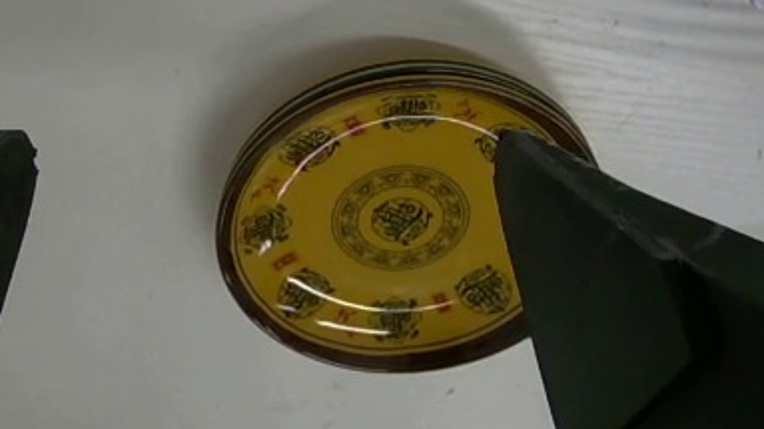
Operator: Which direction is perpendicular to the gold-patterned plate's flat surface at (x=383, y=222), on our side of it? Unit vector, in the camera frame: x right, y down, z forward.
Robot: (0.12, 0.65, -0.75)
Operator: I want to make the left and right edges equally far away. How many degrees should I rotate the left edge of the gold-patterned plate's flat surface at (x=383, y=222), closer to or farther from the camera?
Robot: turn it farther from the camera by 9 degrees
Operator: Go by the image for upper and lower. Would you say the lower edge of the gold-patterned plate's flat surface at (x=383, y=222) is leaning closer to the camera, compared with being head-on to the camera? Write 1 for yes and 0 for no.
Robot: 0
